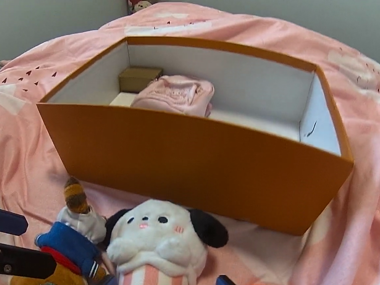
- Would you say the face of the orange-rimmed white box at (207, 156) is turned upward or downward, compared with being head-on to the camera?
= Down
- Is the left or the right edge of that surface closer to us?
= Right
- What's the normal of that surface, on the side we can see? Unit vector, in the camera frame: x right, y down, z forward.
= (-0.26, 0.62, -0.74)
